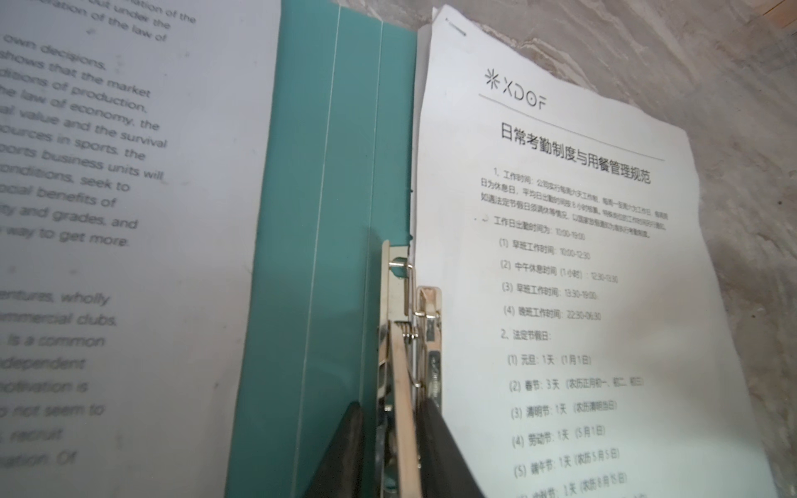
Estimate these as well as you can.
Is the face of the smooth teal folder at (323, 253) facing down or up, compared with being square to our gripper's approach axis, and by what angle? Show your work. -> Normal (right, down, forward): x=0.35, y=-0.23, z=-0.91
Fingers: x=-0.04, y=-0.43, z=0.90
Result: Up by 39°
